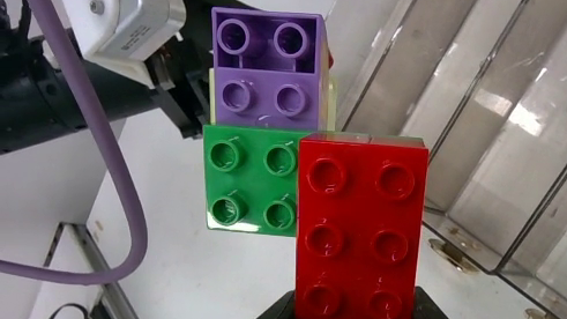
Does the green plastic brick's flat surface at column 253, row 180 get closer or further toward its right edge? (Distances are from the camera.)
closer
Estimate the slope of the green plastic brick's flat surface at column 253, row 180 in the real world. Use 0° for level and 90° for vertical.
38 deg
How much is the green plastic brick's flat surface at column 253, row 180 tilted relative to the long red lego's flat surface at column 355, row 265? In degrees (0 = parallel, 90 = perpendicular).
2 deg
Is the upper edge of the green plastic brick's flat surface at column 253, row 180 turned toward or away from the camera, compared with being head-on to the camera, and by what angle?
toward by 8 deg
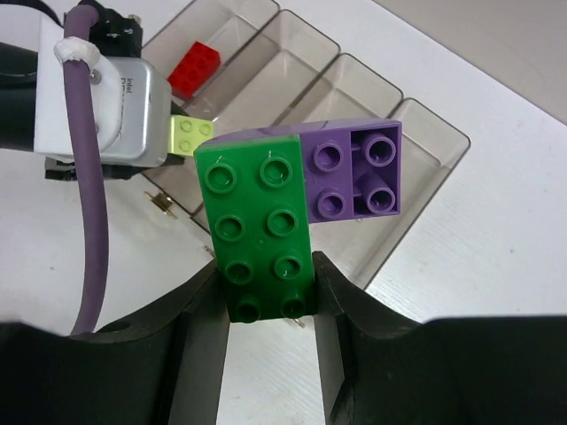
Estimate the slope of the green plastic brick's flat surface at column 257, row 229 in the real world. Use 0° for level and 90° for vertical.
34 deg
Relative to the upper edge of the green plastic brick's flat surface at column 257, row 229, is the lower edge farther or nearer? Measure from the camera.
farther
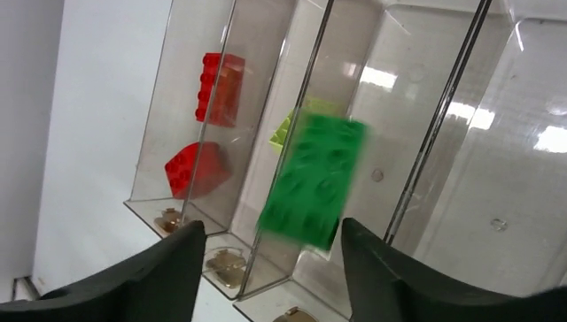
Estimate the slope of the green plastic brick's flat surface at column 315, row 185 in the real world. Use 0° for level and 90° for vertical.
40 deg
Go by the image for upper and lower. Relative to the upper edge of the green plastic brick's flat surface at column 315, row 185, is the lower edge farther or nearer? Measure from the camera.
nearer
